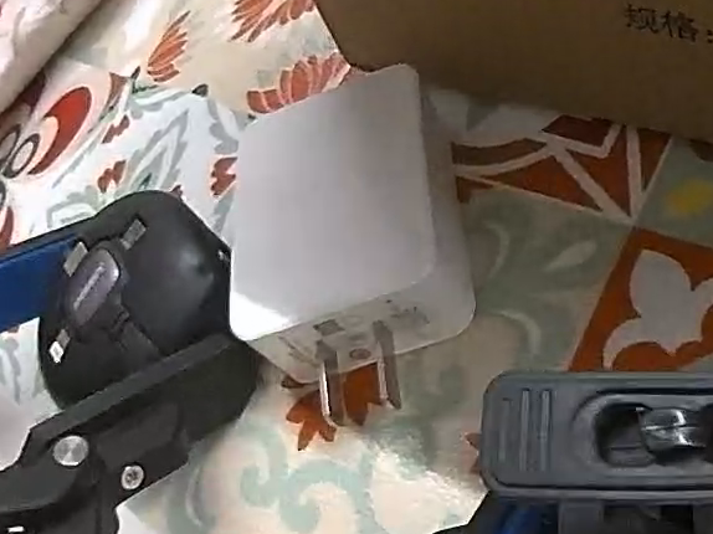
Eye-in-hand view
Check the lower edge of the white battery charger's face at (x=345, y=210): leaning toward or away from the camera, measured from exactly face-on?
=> toward
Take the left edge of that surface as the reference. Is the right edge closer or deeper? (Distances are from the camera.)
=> closer
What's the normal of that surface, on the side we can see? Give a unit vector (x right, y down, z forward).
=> [-0.44, -0.46, -0.77]
